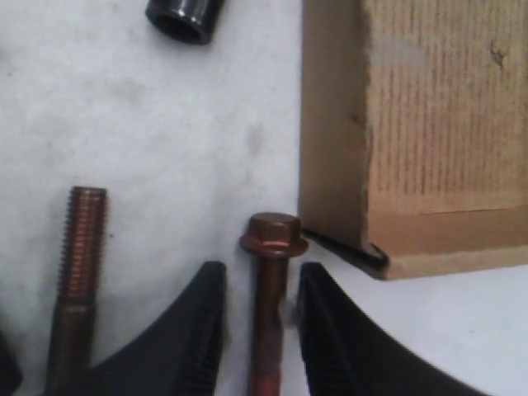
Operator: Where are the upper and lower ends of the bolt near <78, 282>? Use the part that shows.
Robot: <89, 187> and <66, 388>
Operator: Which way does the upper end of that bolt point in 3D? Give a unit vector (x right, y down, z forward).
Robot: (0.09, -1.00, 0.01)
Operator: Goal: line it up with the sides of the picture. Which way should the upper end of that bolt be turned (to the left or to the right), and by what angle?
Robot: Turn it 7° to the left
